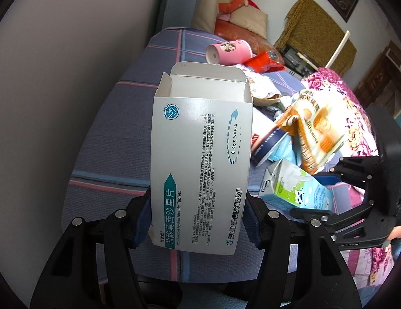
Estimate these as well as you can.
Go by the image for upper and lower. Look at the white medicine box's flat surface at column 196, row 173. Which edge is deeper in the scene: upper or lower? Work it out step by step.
Normal (right, down, forward): [-0.09, 0.12, -0.99]
Result: Lower.

